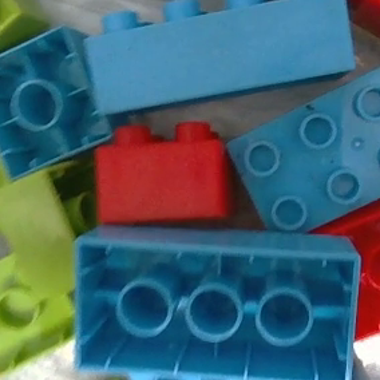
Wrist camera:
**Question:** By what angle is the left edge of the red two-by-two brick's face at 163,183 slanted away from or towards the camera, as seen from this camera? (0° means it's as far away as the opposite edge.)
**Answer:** 14 degrees away

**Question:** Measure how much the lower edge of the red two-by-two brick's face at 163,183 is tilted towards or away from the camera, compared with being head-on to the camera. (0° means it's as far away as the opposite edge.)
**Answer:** 2 degrees towards

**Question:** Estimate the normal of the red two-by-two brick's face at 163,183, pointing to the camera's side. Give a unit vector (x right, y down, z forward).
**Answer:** x=-0.19, y=-0.02, z=-0.98

